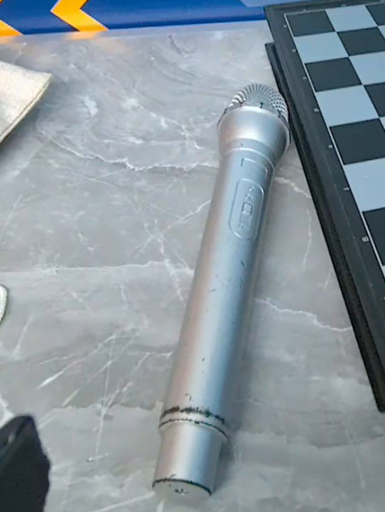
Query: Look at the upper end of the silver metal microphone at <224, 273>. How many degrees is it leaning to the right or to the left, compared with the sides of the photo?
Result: Right by 11°
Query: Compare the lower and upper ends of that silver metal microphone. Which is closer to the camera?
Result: Lower
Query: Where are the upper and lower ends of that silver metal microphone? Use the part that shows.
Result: <261, 84> and <179, 498>
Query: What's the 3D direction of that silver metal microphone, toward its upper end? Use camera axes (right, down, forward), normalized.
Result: [0.20, -0.83, 0.52]
